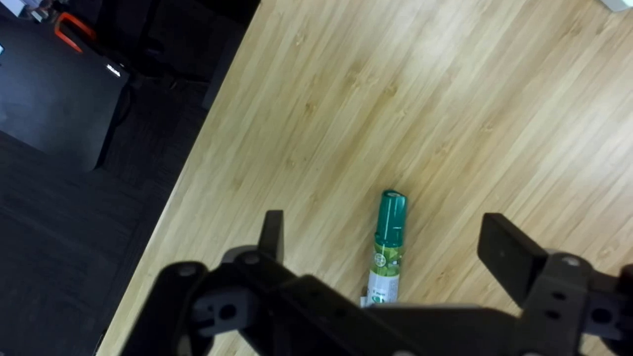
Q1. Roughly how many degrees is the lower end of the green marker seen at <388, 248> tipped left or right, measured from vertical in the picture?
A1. left by 6 degrees

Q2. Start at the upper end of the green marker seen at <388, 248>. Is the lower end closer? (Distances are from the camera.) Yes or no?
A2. no

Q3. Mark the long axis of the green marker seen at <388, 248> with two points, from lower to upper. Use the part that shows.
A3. <381, 309> and <394, 190>

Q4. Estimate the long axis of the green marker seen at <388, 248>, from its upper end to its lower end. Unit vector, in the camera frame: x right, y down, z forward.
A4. x=-0.07, y=0.98, z=0.18

